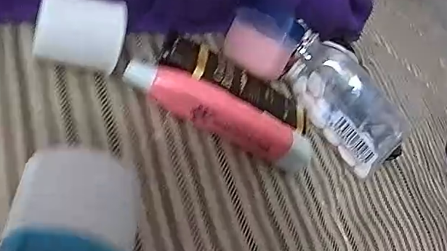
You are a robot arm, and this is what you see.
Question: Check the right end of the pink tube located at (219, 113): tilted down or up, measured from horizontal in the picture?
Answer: Down.

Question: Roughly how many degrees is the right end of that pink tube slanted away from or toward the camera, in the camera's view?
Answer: 18° away from the camera.

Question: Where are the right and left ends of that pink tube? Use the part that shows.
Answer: (308, 164) and (126, 66)

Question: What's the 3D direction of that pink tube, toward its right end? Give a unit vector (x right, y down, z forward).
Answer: [0.85, 0.42, 0.31]

